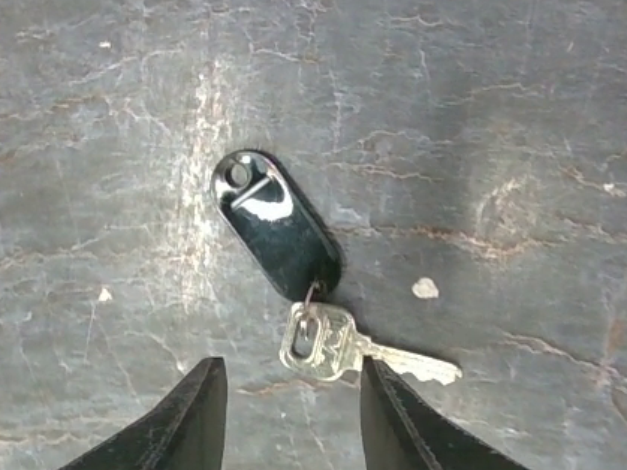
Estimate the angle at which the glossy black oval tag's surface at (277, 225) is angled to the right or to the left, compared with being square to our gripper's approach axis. Left by 15 degrees.
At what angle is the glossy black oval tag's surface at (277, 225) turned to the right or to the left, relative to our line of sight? Left by 14 degrees.
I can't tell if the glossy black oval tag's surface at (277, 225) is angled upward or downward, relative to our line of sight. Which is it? Down.
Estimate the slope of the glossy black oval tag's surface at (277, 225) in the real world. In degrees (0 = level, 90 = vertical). 2 degrees.
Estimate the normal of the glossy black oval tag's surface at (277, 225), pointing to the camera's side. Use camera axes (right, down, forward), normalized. (-0.19, 0.19, -0.96)
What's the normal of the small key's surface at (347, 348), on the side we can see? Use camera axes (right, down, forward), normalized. (-0.15, 0.22, -0.96)
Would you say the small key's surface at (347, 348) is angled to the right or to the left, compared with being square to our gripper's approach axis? Left.
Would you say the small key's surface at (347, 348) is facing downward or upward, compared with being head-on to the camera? Down.
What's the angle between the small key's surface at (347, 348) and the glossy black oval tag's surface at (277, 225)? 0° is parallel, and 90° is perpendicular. 3 degrees.
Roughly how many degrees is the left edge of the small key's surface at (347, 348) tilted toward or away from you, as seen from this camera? Away by 6 degrees.
